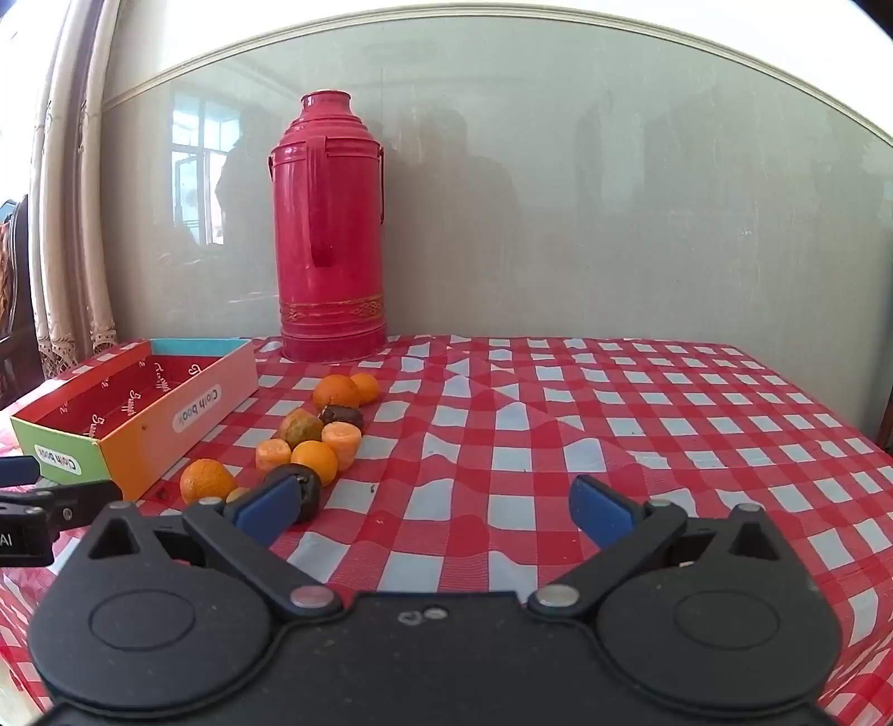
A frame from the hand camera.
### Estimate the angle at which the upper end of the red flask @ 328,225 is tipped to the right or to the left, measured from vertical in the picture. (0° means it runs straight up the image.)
left by 2°

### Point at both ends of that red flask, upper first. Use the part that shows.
328,90 and 336,362

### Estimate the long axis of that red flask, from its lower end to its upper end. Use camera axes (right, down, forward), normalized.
[0.01, -0.93, -0.36]

